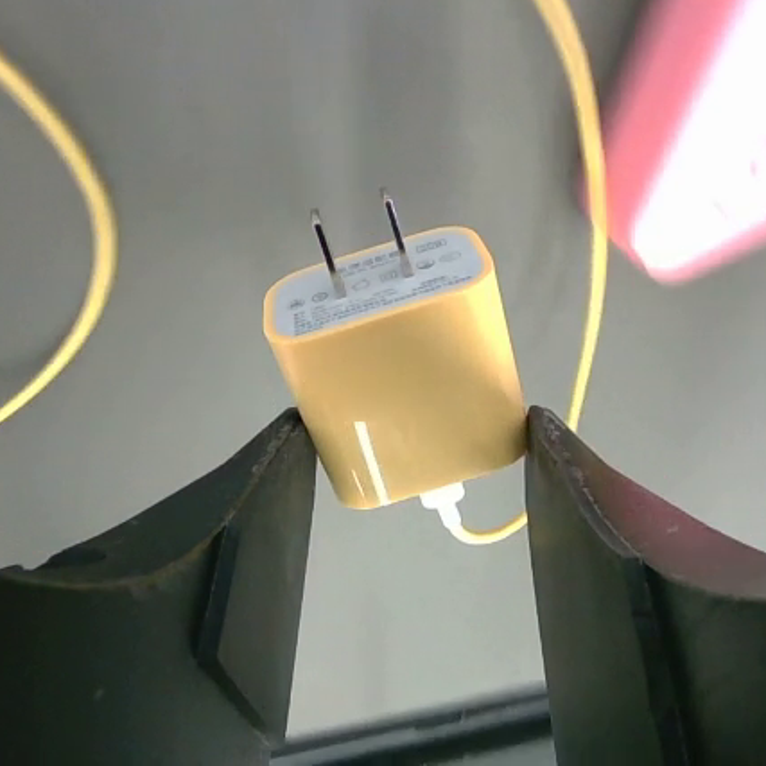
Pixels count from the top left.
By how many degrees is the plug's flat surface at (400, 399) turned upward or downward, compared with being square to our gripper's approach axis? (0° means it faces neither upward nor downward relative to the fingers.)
Up by 19 deg.
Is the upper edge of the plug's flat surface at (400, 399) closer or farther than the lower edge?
Closer.
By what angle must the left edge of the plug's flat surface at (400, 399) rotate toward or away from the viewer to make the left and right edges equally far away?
Turn it away from the viewer by 9 deg.
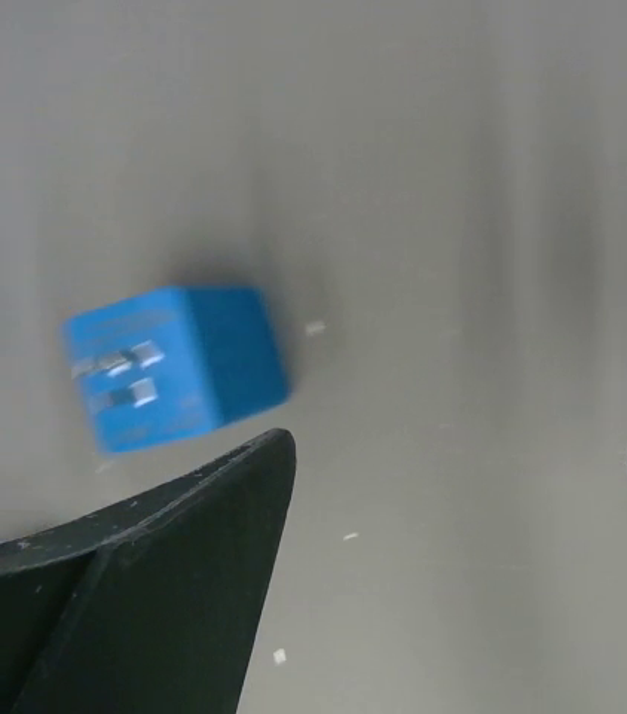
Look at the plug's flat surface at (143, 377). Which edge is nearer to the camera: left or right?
Right.
